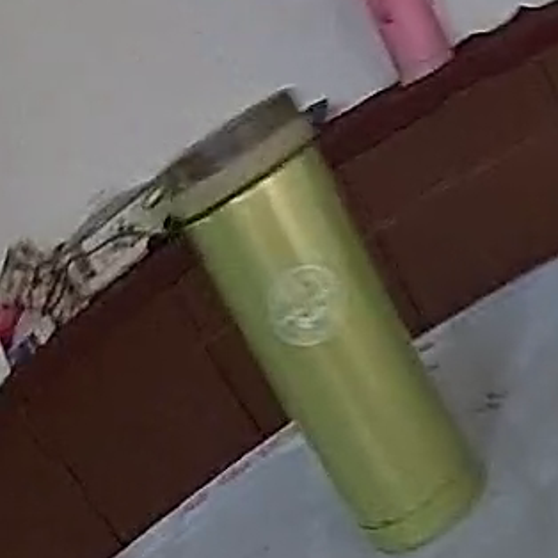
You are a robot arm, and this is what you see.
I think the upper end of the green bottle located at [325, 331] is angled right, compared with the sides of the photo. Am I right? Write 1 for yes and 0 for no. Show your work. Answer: Ends: upper [223, 125]; lower [443, 531]
Result: 0
